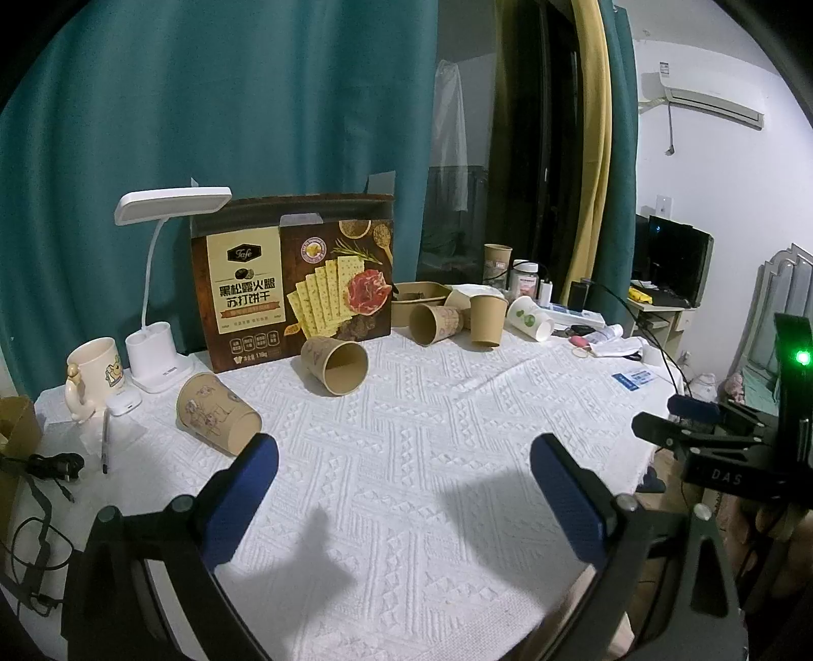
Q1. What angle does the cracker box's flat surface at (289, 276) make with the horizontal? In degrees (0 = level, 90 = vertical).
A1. 89°

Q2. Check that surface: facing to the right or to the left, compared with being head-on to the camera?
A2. Right

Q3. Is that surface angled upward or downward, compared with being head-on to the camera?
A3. Down

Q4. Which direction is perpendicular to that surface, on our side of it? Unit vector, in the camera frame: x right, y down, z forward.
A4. x=0.54, y=0.35, z=-0.77

